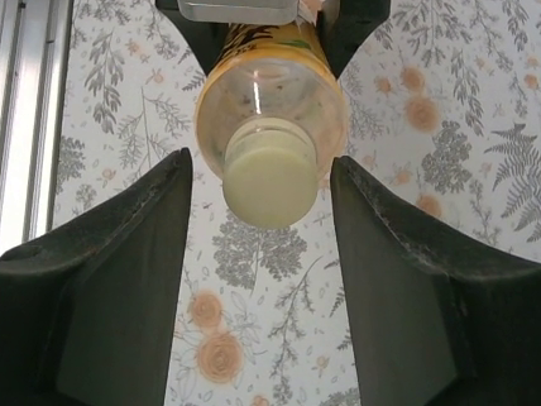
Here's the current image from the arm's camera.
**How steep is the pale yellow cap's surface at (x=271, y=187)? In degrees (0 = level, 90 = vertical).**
38 degrees

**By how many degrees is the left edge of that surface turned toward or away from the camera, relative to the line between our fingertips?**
5 degrees toward the camera

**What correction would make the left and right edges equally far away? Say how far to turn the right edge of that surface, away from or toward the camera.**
Turn it 5 degrees toward the camera

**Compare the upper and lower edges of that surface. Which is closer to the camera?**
The upper edge

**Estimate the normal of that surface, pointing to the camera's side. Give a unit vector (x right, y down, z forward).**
x=0.08, y=0.49, z=-0.87

